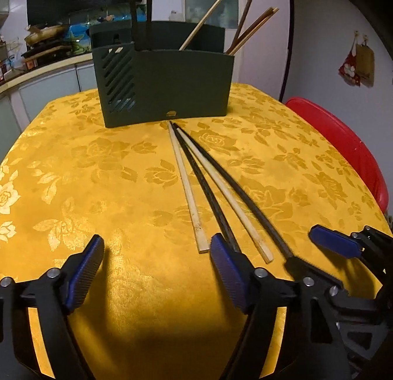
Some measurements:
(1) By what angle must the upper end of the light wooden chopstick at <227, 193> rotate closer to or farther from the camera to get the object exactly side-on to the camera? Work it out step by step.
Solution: Ends: upper <177, 129>; lower <270, 262>
Axis, lower to upper (right, down, forward): [-0.42, -0.69, 0.59]
Result: Turn it 37° closer to the camera
